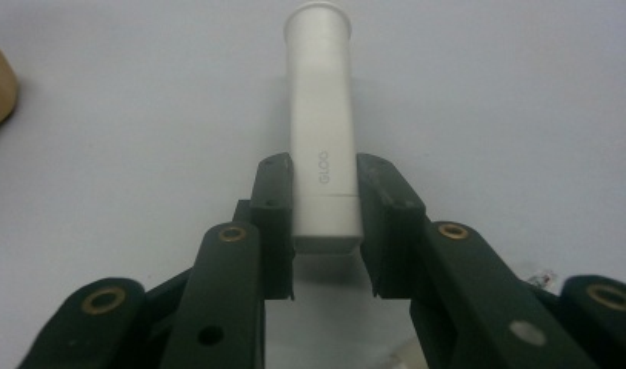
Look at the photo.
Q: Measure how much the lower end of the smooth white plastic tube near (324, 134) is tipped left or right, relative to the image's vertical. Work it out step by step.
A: Ends: lower (332, 253); upper (315, 1)
Result: right by 4°
